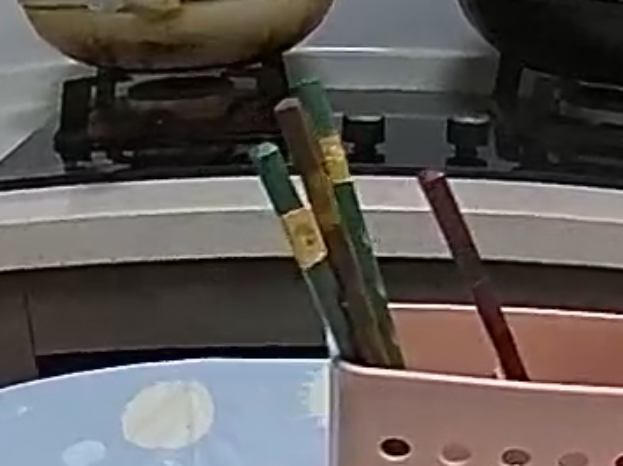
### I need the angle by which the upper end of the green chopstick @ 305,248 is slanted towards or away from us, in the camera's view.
Towards by 31°

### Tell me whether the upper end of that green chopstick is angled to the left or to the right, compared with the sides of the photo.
Left

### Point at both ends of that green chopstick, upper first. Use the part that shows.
265,142 and 345,355

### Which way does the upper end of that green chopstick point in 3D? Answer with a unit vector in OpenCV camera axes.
(-0.28, -0.81, -0.51)

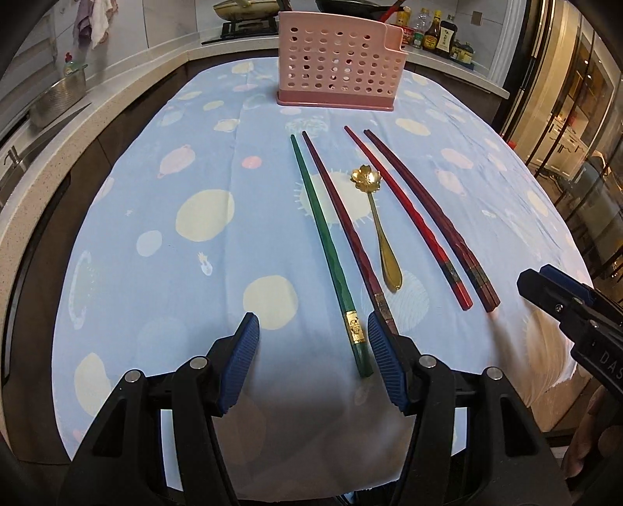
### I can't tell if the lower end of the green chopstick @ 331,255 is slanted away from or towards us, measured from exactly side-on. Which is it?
Towards

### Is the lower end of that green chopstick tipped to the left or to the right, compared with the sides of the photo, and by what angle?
Right by 18°

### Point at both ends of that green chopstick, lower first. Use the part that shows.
368,376 and 291,135

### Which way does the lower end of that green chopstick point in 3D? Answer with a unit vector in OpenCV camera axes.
(0.22, 0.82, -0.52)

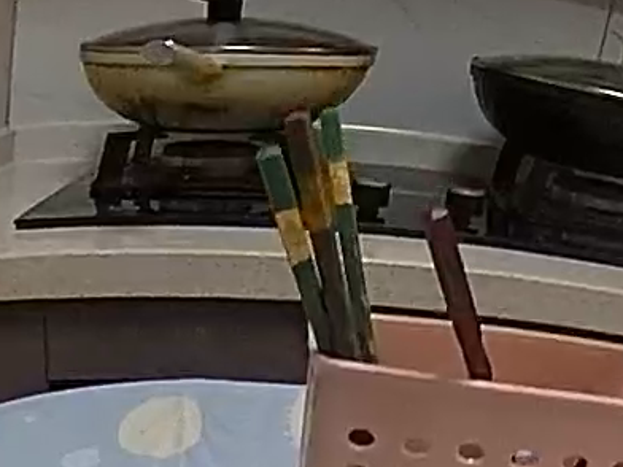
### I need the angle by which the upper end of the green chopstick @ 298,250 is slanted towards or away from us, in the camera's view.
Towards by 25°

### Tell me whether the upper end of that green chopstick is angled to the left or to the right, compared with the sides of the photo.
Left

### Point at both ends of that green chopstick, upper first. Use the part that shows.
266,143 and 330,359

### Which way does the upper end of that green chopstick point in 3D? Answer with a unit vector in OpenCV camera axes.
(-0.25, -0.88, -0.41)

